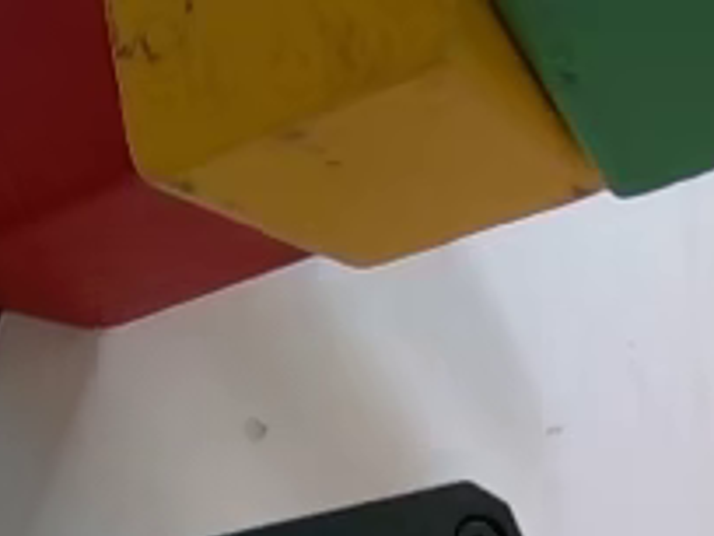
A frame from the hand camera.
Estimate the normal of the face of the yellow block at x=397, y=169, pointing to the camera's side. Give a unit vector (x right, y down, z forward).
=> x=0.08, y=0.93, z=-0.36
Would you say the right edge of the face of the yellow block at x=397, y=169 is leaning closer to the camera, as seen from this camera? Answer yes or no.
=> No
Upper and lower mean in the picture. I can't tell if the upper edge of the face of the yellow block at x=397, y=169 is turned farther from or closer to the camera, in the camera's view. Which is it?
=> Closer
